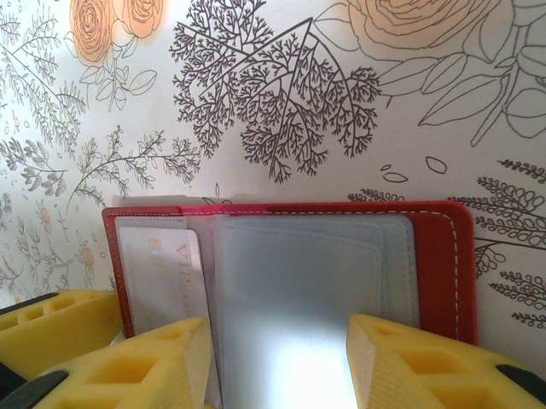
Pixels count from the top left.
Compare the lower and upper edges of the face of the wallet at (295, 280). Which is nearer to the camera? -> the upper edge
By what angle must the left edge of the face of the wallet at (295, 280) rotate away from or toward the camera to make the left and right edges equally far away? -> turn it 32 degrees toward the camera
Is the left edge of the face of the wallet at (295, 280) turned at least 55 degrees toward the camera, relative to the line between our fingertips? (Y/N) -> N
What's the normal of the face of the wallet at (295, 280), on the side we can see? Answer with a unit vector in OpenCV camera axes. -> [-0.56, 0.15, -0.82]
